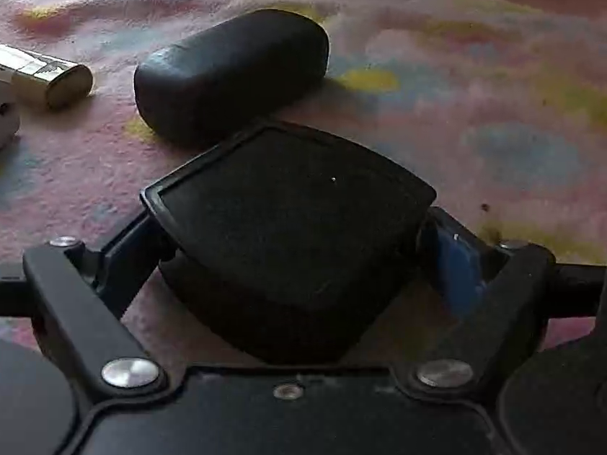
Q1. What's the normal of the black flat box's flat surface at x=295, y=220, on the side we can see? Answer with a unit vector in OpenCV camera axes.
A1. (-0.01, -0.70, -0.72)

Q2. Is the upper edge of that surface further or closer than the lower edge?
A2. Further.

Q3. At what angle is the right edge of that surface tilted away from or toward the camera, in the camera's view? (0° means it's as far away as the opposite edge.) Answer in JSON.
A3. {"direction": "toward", "degrees": 1}

